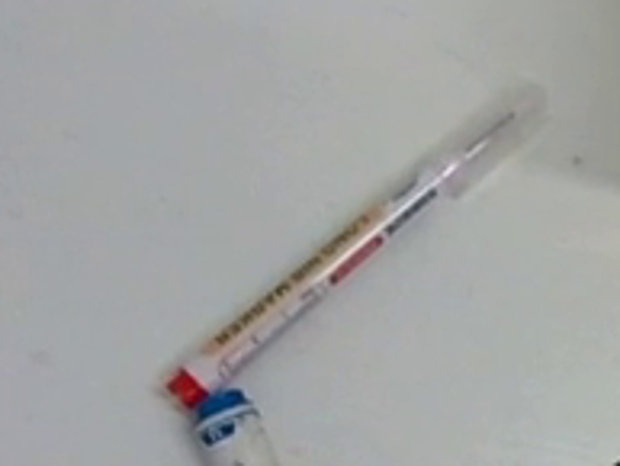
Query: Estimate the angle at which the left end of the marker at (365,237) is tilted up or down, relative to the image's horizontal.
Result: 39° down
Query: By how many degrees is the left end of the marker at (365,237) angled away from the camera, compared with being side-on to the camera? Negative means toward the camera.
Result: -16
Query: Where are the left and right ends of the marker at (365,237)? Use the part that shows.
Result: (171,393) and (544,95)
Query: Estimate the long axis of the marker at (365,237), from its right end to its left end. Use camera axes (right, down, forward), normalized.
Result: (-0.75, 0.62, -0.24)
